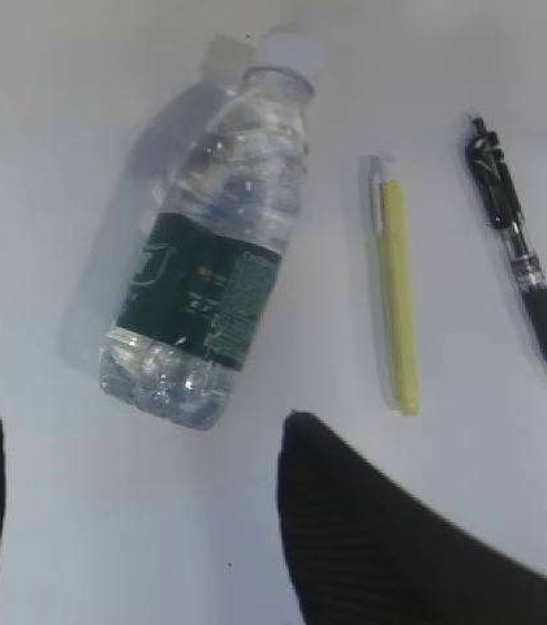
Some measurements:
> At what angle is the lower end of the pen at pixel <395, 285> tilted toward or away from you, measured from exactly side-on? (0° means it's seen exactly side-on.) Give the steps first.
Ends: lower <407, 414>; upper <384, 157>
Axis, upper to lower (right, down, forward): (0.08, 1.00, 0.04)
Result: away by 1 degree
